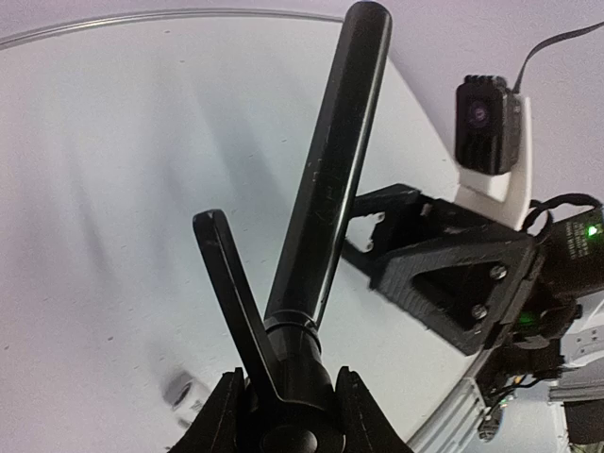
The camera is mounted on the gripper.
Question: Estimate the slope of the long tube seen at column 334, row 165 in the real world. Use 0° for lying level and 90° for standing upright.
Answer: 25 degrees.

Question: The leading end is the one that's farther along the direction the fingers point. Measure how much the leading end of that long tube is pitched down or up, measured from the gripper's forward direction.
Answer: 64 degrees up.

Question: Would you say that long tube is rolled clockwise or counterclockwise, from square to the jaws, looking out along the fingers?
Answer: Clockwise.

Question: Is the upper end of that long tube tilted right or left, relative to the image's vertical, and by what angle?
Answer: 14 degrees right.

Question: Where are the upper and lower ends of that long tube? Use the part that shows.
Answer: column 372, row 2 and column 292, row 327

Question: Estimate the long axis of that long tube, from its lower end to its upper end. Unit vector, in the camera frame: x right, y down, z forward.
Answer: (0.25, -0.97, -0.01)

